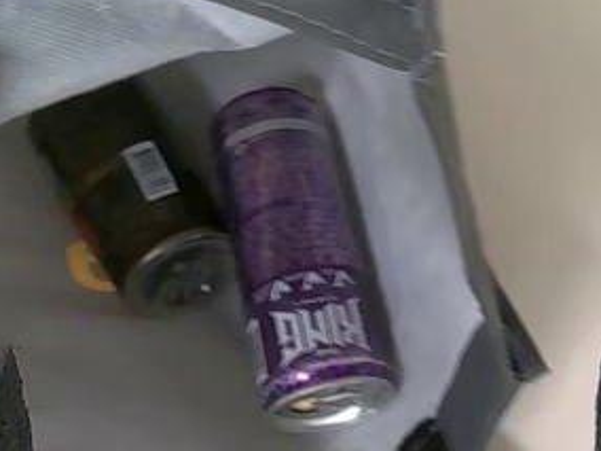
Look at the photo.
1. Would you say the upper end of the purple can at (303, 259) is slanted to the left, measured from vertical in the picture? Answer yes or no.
Yes
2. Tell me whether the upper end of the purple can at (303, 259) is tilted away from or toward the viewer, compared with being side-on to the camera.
Away
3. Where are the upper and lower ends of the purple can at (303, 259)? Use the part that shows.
(267, 88) and (338, 426)
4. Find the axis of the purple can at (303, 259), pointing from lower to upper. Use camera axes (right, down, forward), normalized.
[-0.17, -0.83, 0.53]
